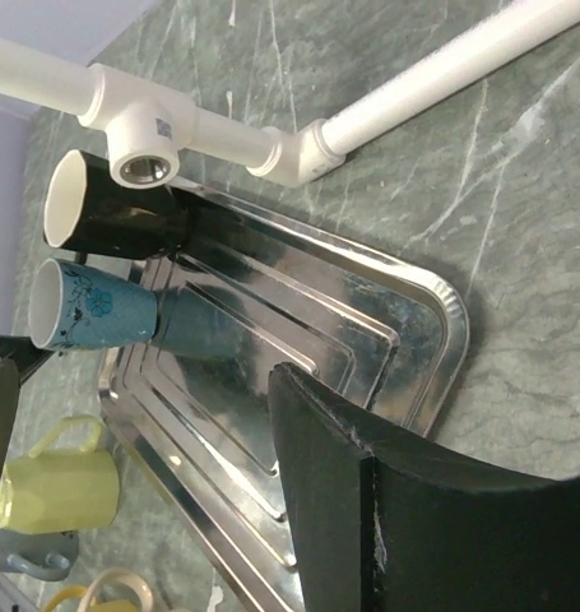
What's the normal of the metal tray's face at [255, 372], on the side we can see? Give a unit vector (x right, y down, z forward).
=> [-0.67, -0.11, -0.73]
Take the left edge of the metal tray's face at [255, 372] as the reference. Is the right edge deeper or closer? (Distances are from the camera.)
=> closer
